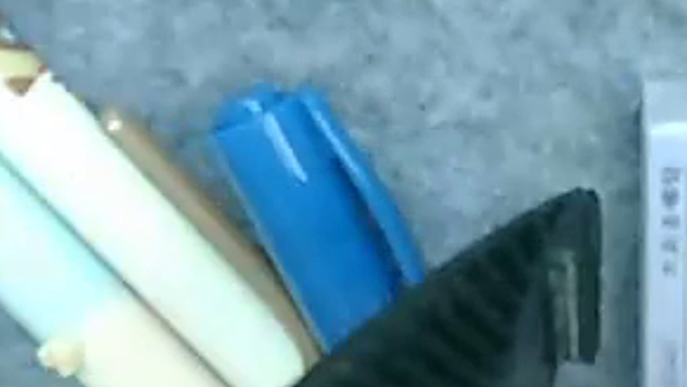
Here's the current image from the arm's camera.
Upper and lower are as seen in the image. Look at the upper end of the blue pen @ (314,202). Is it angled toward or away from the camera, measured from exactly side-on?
Toward the camera.
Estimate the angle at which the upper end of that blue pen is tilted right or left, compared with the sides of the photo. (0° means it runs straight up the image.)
Left by 30°.
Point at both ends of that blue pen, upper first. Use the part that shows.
(248,89) and (380,315)
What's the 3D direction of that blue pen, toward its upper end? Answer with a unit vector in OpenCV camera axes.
[-0.47, -0.83, -0.30]
